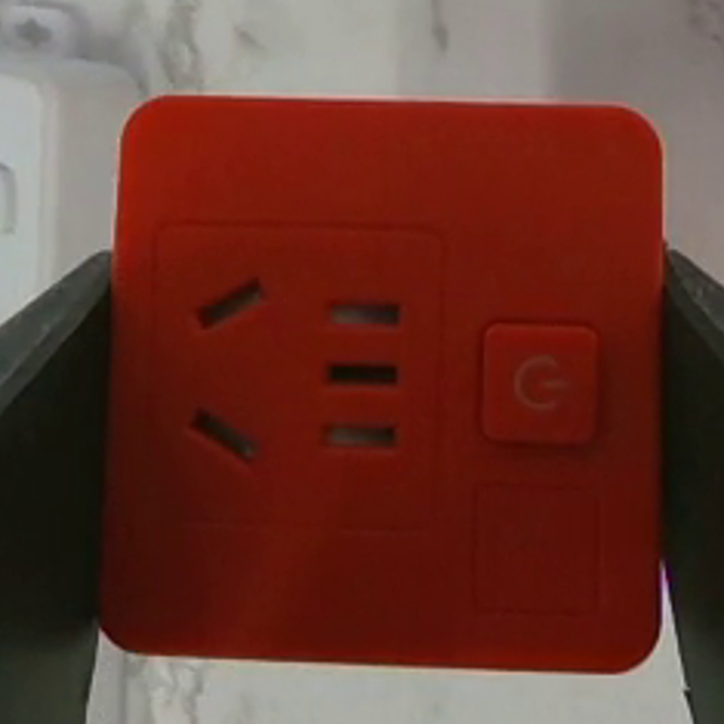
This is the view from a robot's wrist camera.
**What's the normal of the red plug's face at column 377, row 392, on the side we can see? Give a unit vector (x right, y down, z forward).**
(-0.05, 0.09, -0.99)

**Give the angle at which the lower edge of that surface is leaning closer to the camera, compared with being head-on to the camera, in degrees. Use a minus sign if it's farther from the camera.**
-7

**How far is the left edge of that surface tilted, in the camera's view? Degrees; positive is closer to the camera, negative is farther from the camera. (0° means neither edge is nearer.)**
-2

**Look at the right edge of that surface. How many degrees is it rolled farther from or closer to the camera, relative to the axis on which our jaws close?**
Closer by 1°.

